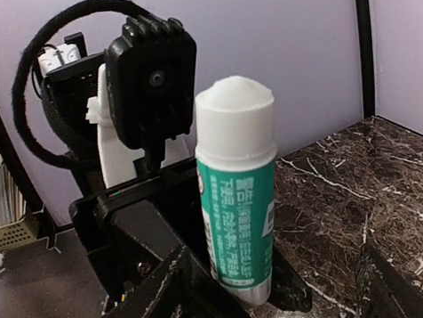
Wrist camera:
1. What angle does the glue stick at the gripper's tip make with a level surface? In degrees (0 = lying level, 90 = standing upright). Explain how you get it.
Ends: lower (244, 306); upper (229, 76)
Axis, upper to lower (right, down, forward): (0.07, 0.87, 0.48)
Up: (-0.24, -0.83, -0.50)
Result: 80 deg.
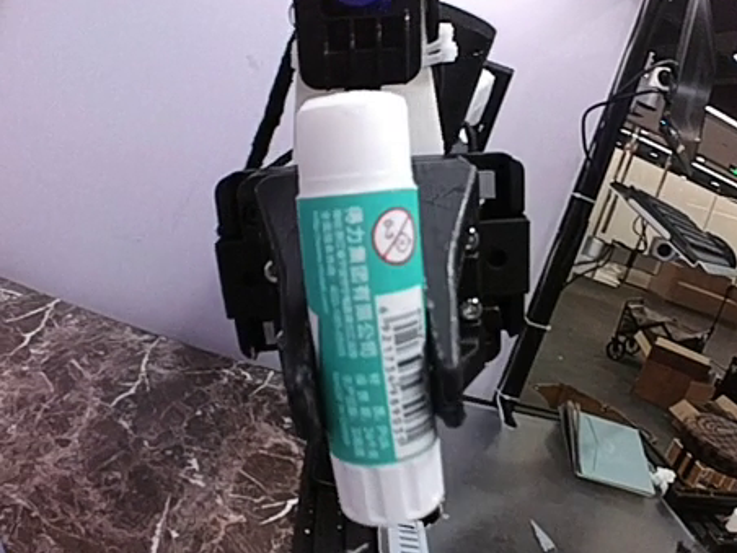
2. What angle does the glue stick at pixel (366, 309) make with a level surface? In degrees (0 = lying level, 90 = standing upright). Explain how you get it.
Ends: upper (352, 91); lower (395, 525)
Axis, lower to upper (right, down, forward): (-0.09, -0.99, -0.14)
Up: (0.28, -0.93, -0.26)
Result: 68 deg.
